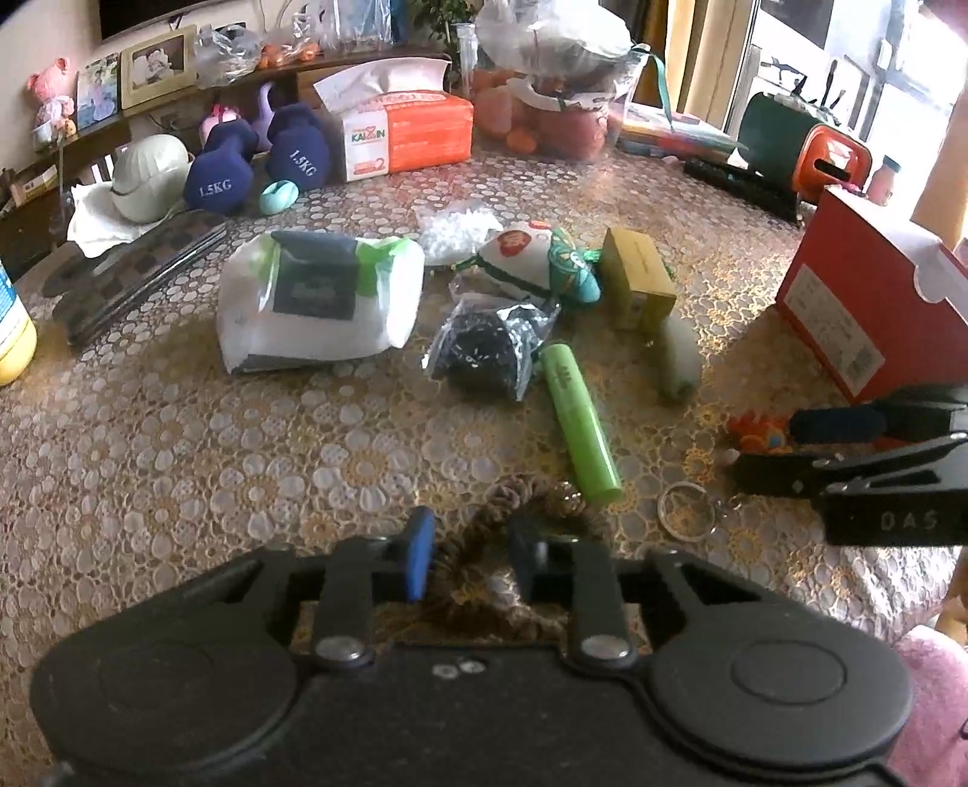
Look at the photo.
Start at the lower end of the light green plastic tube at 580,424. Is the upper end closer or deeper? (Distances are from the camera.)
deeper
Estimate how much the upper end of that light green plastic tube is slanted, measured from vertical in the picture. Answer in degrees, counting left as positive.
19
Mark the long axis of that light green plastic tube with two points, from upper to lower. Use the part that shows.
550,343 and 607,506
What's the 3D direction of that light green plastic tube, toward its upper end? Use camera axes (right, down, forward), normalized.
(-0.17, -0.77, 0.61)
